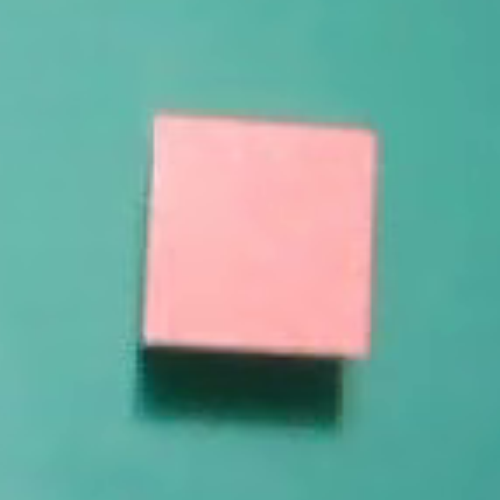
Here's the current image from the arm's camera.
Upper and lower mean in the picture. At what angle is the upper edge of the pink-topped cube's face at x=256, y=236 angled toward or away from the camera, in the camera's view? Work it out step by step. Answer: Normal (right, down, forward): x=0.11, y=-0.05, z=-0.99
Result: Away from the camera by 3 degrees.
